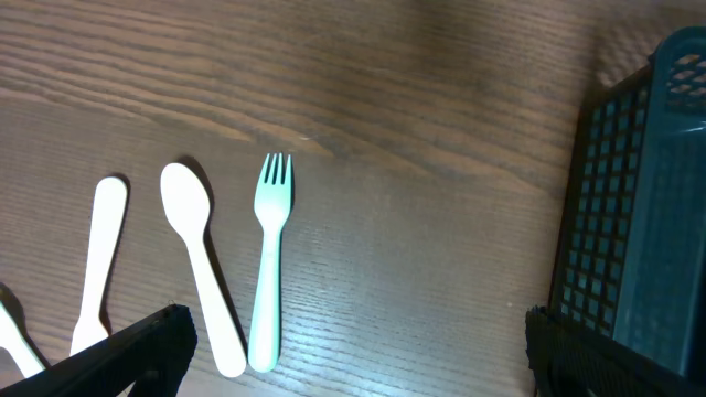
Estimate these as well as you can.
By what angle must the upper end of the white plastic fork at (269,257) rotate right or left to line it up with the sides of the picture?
turn it left by 3°

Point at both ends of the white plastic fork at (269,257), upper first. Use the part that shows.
(276,153) and (263,371)

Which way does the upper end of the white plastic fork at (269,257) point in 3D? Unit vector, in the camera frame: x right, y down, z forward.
(0.07, -1.00, -0.04)

